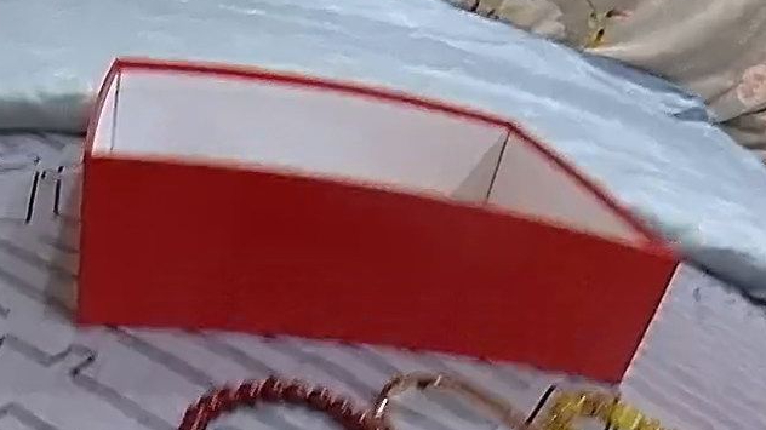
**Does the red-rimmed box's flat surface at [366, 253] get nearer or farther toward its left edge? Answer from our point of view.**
nearer

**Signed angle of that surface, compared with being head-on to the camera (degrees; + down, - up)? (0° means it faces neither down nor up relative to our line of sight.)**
28

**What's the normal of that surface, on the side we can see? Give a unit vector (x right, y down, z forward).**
(0.23, 0.41, -0.88)

